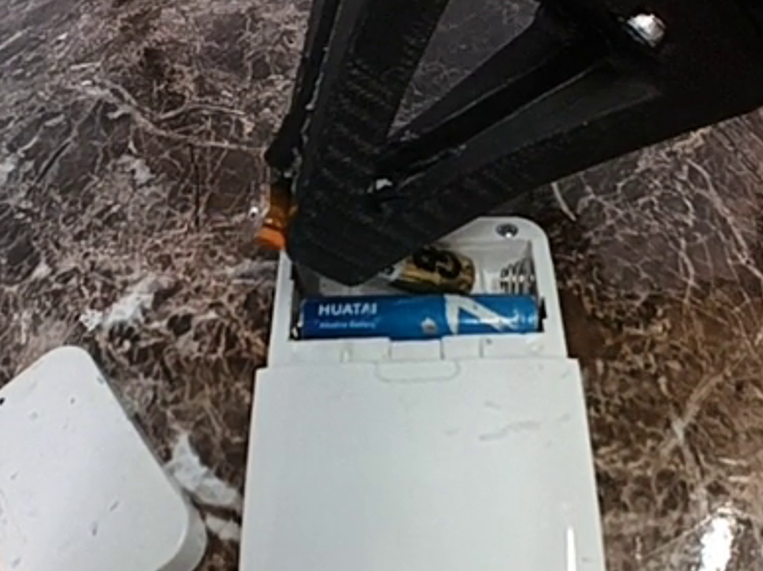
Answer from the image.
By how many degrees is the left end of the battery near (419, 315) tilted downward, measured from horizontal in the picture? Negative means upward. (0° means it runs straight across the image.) 1
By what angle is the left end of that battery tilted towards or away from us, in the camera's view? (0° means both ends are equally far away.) Away from us by 2 deg.
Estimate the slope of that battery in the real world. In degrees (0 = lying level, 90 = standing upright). 0 deg.
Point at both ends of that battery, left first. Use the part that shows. (300, 318) and (539, 315)
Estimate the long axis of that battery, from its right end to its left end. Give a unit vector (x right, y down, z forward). [-1.00, 0.02, 0.08]
